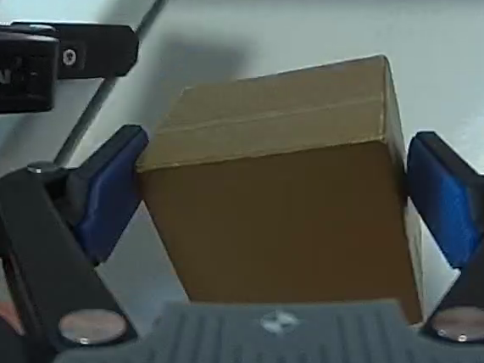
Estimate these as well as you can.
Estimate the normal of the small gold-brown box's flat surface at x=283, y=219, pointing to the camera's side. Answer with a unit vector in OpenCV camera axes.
[-0.14, 0.59, -0.80]
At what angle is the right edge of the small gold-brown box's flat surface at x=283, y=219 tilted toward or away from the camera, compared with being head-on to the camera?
toward the camera by 6°
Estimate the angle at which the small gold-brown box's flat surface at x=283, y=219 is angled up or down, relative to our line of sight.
down by 40°
